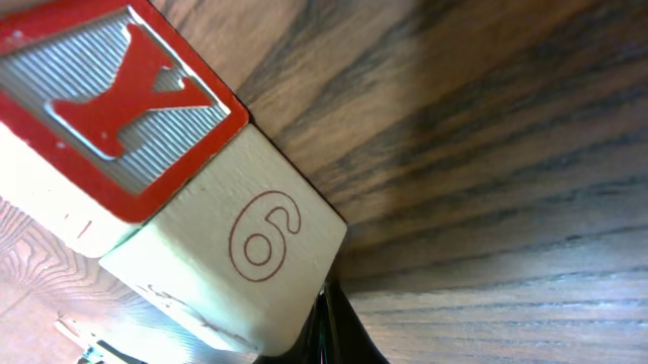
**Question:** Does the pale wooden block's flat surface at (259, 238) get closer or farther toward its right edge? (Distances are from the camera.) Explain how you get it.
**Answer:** Normal (right, down, forward): [0.63, -0.23, -0.75]
Result: farther

